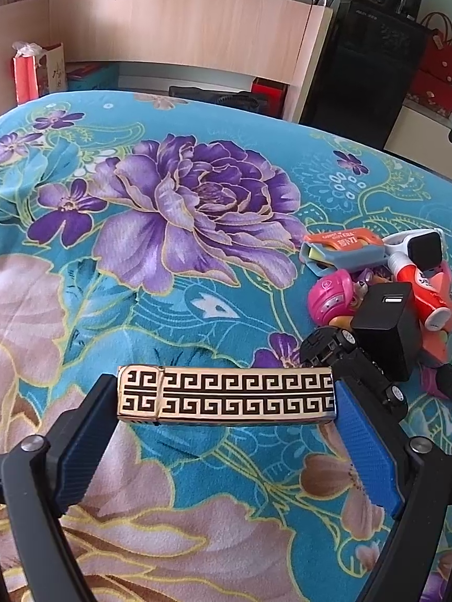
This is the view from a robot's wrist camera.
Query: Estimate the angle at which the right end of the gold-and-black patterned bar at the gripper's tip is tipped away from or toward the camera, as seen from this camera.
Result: Away from the camera by 4°
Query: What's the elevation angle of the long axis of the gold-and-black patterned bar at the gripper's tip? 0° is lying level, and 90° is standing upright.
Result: 5°
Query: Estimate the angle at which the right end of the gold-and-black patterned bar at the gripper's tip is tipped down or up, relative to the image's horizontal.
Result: Down by 1°
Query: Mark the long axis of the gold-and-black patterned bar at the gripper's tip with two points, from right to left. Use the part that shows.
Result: (335,396) and (116,391)
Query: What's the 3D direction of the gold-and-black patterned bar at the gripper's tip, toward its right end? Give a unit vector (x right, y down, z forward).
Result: x=1.00, y=0.04, z=0.05
